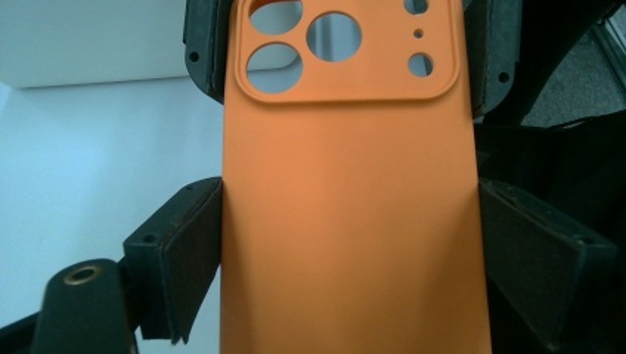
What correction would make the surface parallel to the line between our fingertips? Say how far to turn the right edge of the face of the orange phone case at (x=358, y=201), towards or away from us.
Turn it away from us by 1°.
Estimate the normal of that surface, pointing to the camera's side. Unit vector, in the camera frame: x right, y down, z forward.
(-0.02, -0.18, -0.98)
